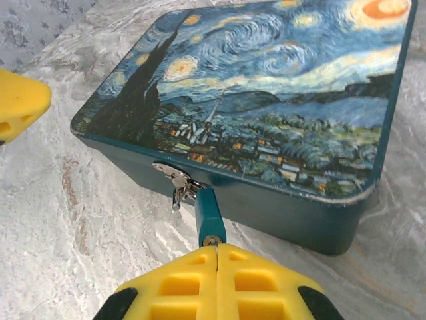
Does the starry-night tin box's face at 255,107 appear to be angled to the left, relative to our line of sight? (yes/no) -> yes
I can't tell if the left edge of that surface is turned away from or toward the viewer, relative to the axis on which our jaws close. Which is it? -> away from the viewer
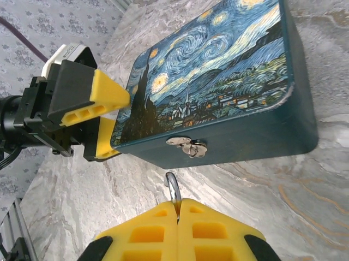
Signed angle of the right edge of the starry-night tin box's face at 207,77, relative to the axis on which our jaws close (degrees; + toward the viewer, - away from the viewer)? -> 40
